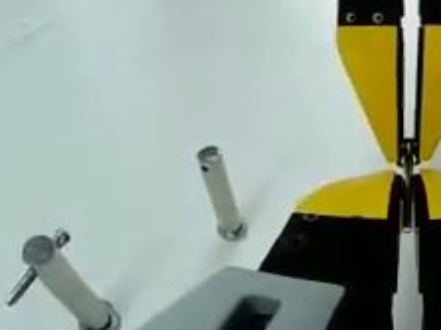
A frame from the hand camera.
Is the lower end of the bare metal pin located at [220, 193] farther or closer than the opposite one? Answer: Farther
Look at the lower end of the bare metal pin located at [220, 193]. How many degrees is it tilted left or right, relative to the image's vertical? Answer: Right by 18 deg
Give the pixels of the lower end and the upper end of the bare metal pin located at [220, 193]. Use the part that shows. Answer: [236, 240] and [206, 146]
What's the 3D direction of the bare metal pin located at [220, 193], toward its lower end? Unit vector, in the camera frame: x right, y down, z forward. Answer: x=0.17, y=0.73, z=0.67
